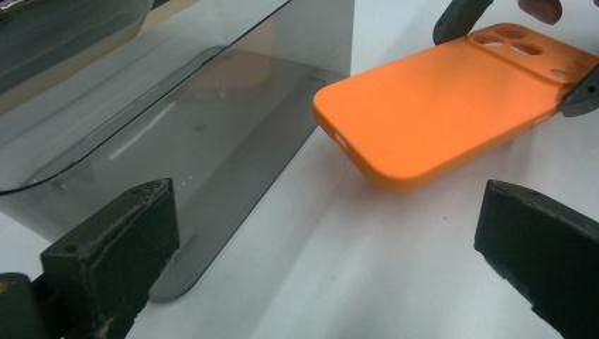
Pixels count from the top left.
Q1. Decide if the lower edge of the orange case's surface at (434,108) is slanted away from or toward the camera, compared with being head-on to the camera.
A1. toward the camera

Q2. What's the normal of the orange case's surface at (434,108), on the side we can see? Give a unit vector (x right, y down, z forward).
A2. (-0.08, -0.64, -0.77)

